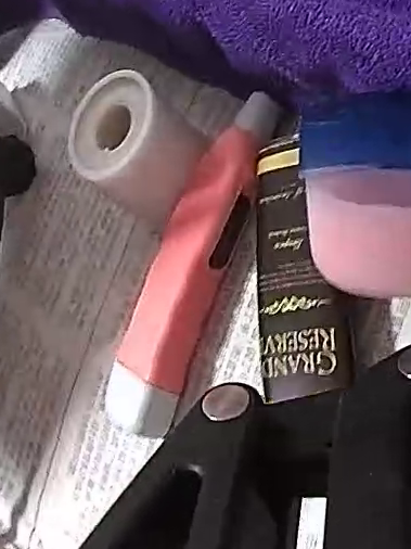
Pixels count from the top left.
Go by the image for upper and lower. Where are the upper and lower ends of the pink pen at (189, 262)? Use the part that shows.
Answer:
(263, 94) and (136, 435)
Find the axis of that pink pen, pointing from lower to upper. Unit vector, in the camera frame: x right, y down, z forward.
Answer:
[0.40, -0.92, 0.01]
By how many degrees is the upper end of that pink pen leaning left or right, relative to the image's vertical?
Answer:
right by 20 deg
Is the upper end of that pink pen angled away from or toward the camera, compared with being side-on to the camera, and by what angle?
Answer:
away by 1 deg
